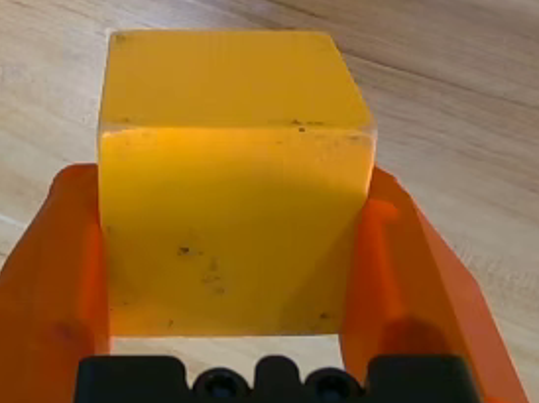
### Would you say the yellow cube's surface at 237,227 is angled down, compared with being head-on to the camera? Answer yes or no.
Yes

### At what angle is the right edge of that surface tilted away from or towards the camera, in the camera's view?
5 deg away

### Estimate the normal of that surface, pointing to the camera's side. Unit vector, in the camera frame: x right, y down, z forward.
(0.11, 0.53, -0.84)

